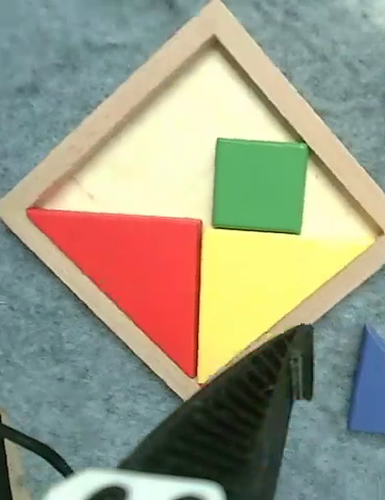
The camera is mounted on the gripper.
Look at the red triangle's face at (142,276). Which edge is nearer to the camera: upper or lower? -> upper
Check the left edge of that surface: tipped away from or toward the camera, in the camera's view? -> away
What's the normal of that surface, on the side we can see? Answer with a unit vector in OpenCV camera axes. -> [-0.34, 0.18, -0.92]
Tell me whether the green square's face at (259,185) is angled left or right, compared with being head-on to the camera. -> left
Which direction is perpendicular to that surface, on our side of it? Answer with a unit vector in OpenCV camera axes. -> [-0.31, 0.16, -0.94]
